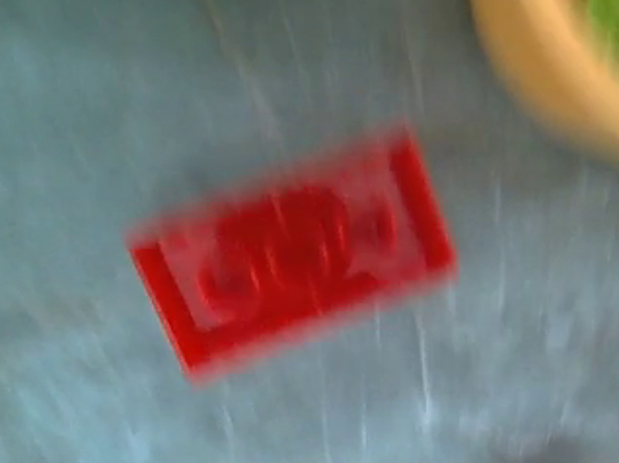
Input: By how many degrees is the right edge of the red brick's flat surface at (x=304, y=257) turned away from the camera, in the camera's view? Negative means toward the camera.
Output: 1
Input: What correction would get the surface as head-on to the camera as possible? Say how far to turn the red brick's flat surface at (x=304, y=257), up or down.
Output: turn it 2 degrees up
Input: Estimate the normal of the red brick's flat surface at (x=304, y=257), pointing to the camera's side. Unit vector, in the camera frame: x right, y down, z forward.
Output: x=0.03, y=0.01, z=-1.00
